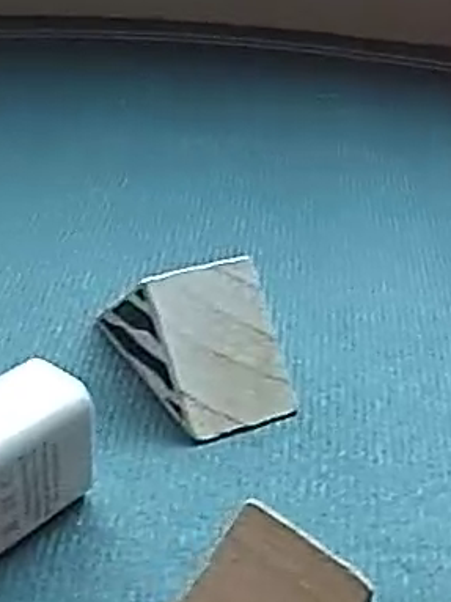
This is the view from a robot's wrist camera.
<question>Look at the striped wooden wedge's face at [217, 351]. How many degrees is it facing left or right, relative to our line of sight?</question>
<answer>Right by 24 degrees.</answer>
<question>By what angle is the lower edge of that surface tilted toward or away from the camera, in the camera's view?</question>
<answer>Toward the camera by 13 degrees.</answer>
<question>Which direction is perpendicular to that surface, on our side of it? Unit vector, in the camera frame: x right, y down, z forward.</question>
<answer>x=0.41, y=-0.26, z=-0.87</answer>
